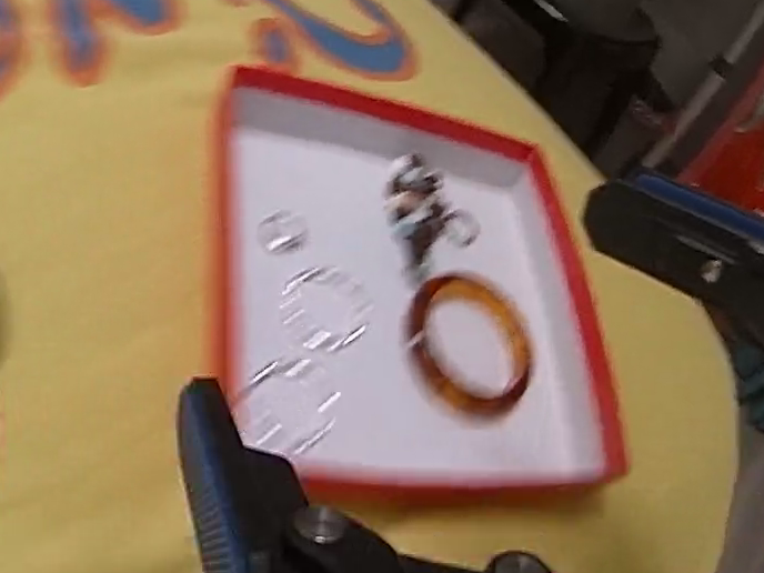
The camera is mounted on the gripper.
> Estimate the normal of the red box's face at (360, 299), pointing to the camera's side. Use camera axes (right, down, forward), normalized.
x=0.46, y=-0.51, z=-0.73
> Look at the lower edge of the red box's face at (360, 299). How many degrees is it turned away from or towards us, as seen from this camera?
33 degrees towards us
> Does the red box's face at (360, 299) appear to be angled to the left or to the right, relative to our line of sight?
to the right
